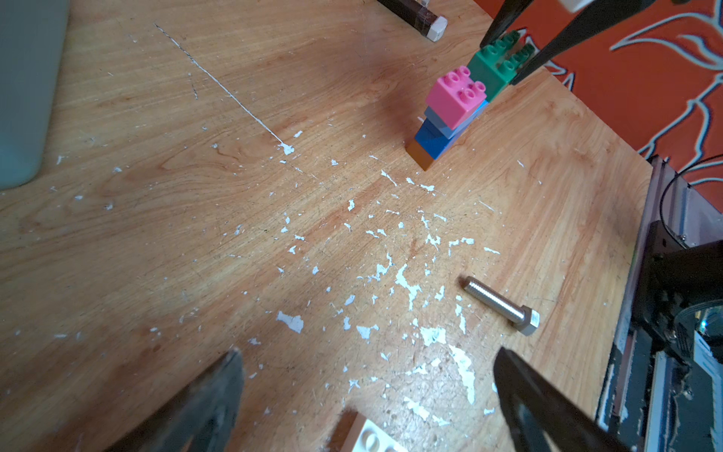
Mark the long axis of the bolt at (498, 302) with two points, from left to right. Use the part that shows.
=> (464, 280) and (537, 328)
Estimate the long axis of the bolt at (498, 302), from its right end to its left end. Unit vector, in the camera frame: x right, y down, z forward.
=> [-0.84, -0.53, 0.07]
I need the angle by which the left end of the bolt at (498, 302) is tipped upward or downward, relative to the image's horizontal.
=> 34 deg upward
